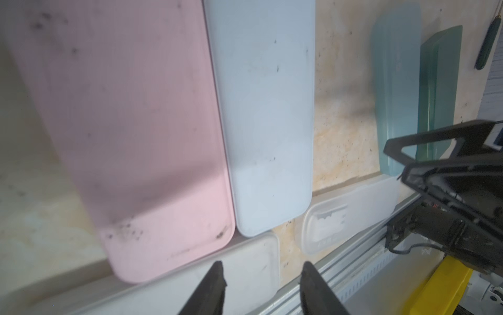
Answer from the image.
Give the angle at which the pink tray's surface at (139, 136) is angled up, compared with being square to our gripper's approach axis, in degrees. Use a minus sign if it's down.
9
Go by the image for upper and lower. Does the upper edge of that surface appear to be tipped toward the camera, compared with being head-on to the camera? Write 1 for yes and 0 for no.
1
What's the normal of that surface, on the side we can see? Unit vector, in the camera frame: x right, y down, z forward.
(0.48, 0.24, -0.85)
